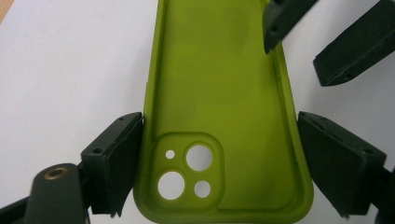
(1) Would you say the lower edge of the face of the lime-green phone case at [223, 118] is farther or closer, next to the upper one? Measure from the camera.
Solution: Closer.
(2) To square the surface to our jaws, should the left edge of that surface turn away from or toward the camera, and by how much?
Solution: Turn it toward the camera by 1 degree.
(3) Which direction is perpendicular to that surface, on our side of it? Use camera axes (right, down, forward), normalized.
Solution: (-0.02, -0.40, -0.92)
